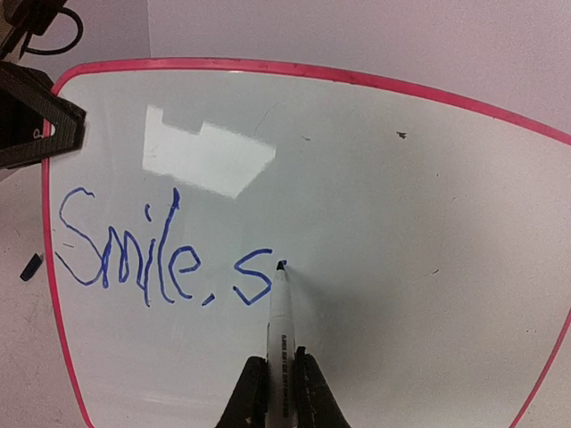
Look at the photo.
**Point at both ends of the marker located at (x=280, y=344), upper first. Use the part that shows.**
(x=279, y=261) and (x=281, y=427)

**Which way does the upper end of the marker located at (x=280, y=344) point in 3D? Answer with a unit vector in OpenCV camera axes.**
x=-0.02, y=-0.31, z=0.95

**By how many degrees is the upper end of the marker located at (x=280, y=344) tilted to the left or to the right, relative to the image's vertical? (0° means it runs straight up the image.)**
left by 1°

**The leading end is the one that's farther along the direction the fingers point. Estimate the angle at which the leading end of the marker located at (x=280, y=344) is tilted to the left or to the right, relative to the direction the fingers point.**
0°

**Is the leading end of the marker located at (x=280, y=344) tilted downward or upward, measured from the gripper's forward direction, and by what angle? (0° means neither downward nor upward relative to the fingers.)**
down by 8°

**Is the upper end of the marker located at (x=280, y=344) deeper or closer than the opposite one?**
deeper

